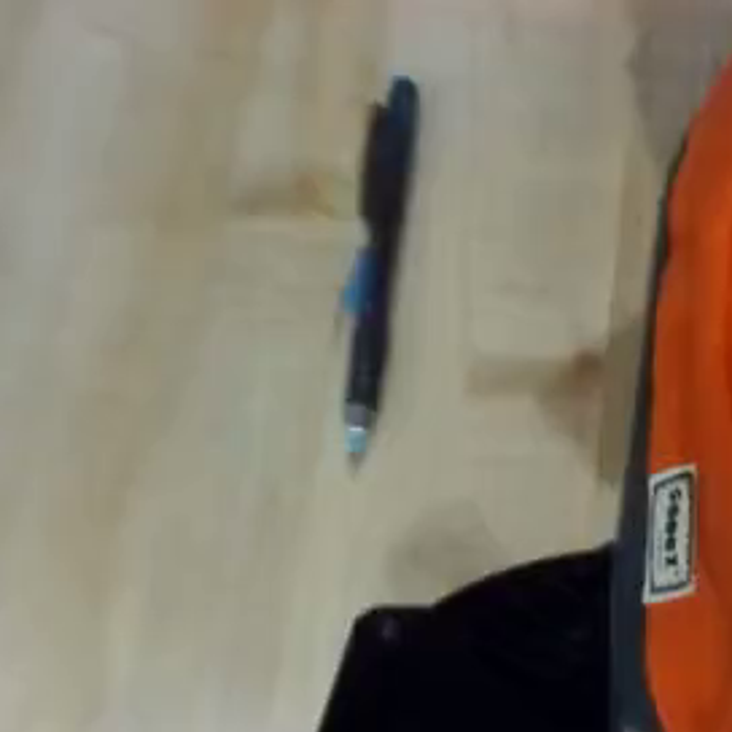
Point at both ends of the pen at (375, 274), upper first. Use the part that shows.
(397, 77) and (354, 458)
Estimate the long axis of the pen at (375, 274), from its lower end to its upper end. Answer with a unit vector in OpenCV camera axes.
[0.11, -0.90, 0.42]
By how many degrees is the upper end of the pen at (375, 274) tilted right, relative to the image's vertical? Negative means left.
6
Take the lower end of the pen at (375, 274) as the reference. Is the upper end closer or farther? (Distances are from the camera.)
Farther.
